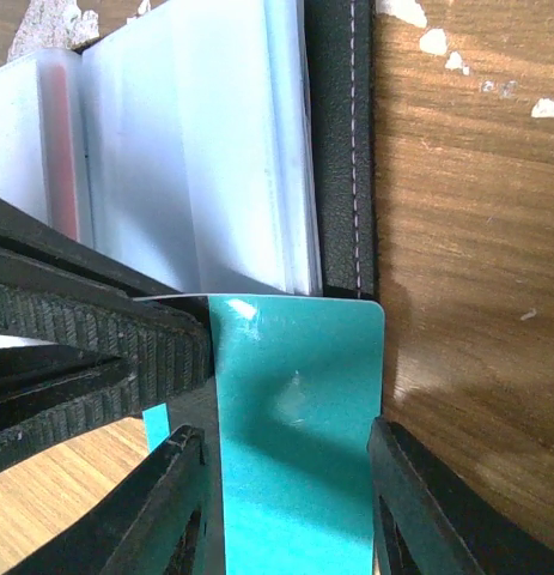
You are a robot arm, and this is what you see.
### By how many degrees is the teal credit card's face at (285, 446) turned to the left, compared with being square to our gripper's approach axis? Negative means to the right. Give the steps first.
Normal (right, down, forward): x=-0.33, y=0.23, z=-0.92
Fingers: x=0.02, y=-0.44, z=0.90
Result: 18

